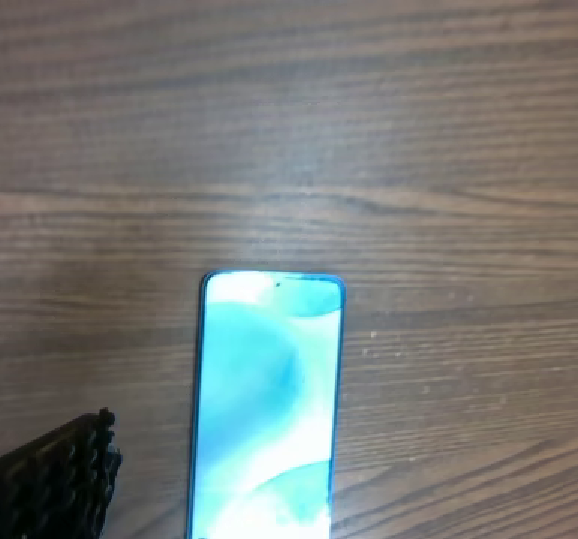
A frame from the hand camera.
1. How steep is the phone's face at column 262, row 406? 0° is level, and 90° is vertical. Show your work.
Normal (right, down, forward): x=0.15, y=0.04, z=-0.99
Up: x=0.16, y=0.05, z=-0.99
Result: 1 deg
